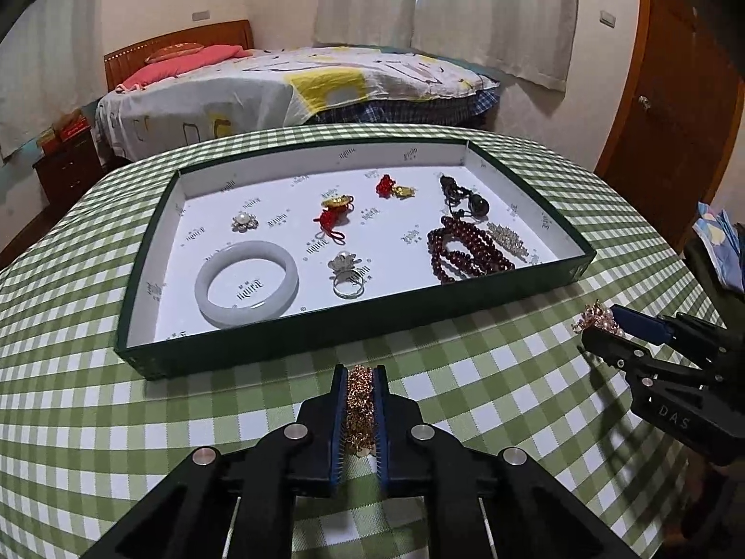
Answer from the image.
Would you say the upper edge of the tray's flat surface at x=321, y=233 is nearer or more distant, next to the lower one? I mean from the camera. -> More distant.
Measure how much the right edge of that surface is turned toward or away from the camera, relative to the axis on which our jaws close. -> 2 degrees away.
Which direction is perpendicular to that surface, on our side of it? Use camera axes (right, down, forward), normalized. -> (0.08, -0.69, -0.72)
